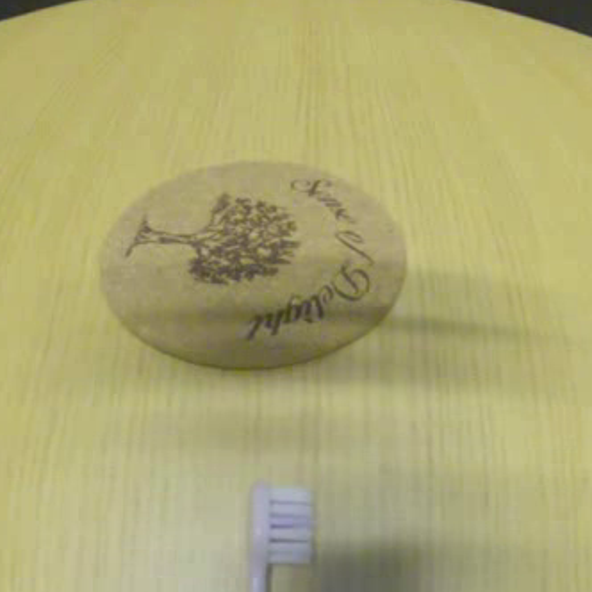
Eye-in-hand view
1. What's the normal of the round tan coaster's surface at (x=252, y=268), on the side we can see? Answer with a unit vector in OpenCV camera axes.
[0.03, -0.56, -0.83]
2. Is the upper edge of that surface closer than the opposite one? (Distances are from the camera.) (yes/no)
No.
